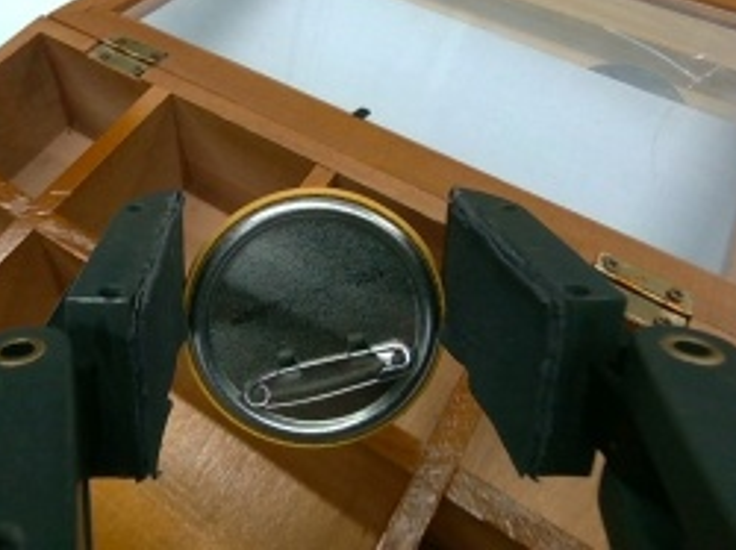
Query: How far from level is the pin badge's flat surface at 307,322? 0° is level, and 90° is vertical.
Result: 32 degrees.
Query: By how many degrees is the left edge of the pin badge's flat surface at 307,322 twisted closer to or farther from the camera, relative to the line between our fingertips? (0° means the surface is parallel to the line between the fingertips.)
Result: Farther from the camera by 3 degrees.
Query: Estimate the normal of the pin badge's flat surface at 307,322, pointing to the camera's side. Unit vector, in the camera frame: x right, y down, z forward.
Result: x=0.11, y=0.05, z=-0.99
